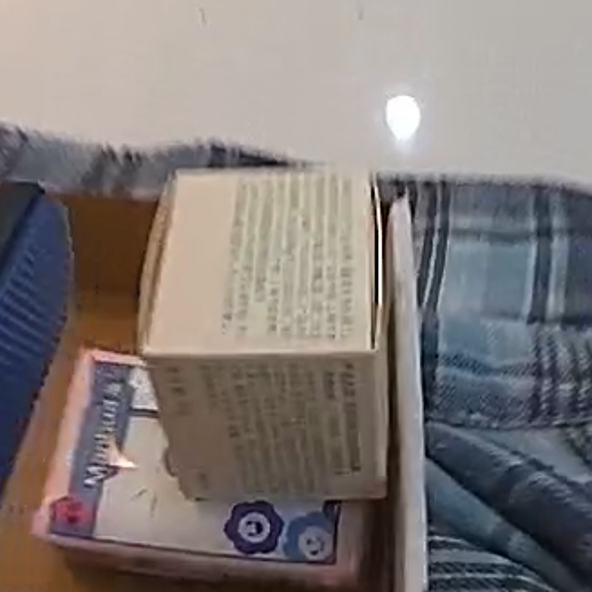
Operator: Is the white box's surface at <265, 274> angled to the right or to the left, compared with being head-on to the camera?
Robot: left
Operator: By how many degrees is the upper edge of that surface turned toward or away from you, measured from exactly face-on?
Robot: 42° away
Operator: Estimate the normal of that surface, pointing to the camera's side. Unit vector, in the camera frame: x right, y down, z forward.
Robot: (-0.10, -0.65, -0.76)
